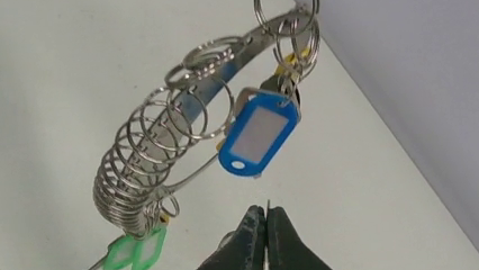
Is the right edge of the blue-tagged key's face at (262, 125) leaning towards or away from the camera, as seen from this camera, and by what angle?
3 degrees away.
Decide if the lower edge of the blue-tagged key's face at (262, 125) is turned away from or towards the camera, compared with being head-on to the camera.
Away.
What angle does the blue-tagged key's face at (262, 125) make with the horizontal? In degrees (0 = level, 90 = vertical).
73 degrees.
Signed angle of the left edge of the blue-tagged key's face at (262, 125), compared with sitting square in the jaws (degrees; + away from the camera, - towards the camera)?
-4
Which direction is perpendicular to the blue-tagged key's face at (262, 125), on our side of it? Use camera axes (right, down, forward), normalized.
[0.01, 0.45, -0.89]
